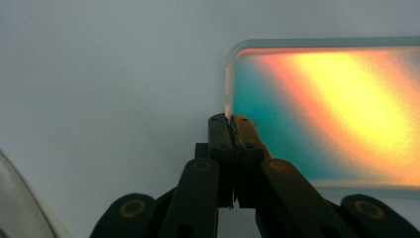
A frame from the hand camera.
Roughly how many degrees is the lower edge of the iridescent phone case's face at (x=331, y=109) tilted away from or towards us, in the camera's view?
Away by 3 degrees.

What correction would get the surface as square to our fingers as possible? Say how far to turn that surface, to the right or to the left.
Turn it right by 6 degrees.

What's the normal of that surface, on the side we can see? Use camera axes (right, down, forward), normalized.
(-0.09, 0.09, -0.99)

